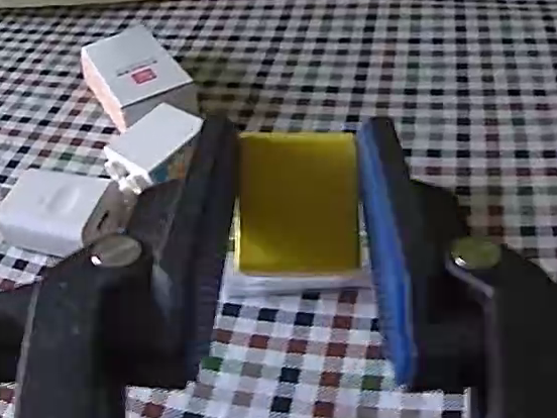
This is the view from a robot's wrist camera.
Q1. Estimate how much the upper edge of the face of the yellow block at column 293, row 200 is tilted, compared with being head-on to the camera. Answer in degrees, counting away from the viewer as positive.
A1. -6

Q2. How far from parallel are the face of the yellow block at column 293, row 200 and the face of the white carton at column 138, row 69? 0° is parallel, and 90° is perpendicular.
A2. 50 degrees

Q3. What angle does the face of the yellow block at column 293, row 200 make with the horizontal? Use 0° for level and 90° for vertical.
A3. 50 degrees

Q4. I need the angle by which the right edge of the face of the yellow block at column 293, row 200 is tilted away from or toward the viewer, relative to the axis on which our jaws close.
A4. toward by 2 degrees

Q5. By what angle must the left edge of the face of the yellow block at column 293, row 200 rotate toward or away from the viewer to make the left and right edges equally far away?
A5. turn it toward the viewer by 1 degree

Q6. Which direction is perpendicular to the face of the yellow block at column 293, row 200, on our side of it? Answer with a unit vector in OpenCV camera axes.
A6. [-0.05, 0.12, -0.99]

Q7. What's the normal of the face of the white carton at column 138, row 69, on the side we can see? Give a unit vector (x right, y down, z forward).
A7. [-0.10, -0.68, -0.72]

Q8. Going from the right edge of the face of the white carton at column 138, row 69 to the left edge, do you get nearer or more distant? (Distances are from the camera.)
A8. more distant

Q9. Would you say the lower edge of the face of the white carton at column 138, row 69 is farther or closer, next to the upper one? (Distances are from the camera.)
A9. closer

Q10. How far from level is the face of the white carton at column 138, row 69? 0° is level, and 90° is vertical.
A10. 1 degree

